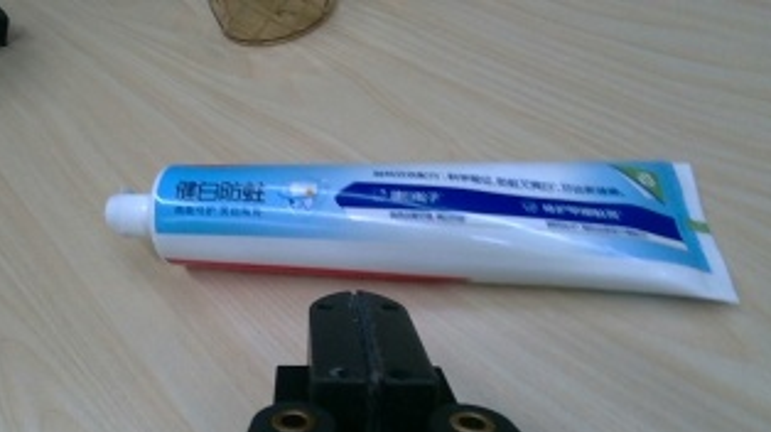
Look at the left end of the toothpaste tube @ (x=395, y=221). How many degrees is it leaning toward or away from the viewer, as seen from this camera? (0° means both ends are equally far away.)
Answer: 2° toward
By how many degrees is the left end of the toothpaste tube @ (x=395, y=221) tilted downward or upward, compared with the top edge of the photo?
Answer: 1° up
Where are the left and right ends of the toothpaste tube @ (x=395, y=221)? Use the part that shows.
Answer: (x=106, y=214) and (x=746, y=230)
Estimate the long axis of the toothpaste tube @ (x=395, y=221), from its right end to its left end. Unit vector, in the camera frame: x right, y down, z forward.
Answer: (-1.00, -0.04, -0.01)
